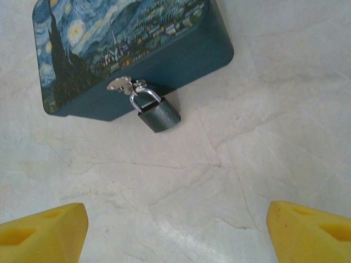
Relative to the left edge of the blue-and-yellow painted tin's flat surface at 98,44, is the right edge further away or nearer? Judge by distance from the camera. nearer
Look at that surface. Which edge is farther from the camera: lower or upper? the upper edge
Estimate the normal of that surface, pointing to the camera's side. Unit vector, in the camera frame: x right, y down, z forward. x=-0.47, y=-0.07, z=-0.88
